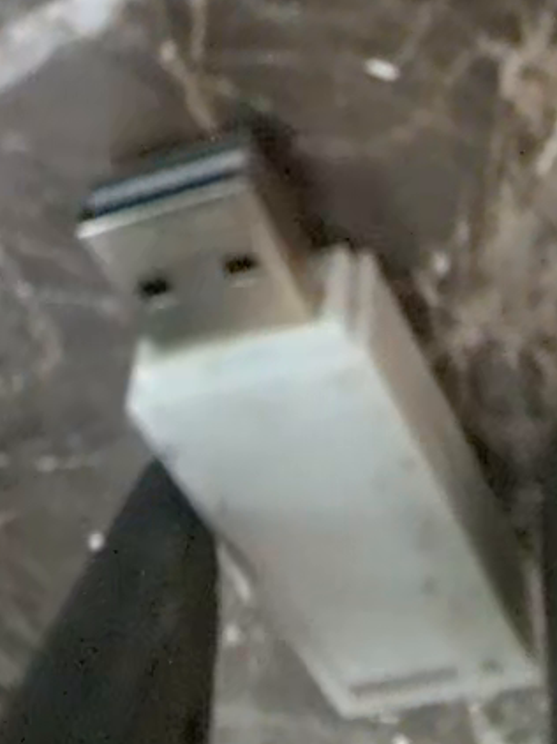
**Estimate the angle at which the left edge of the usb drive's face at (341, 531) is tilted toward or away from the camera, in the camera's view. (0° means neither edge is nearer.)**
away by 6 deg

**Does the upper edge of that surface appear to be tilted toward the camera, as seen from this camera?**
yep

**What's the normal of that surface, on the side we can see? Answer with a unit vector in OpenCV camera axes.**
[-0.10, 0.76, -0.64]

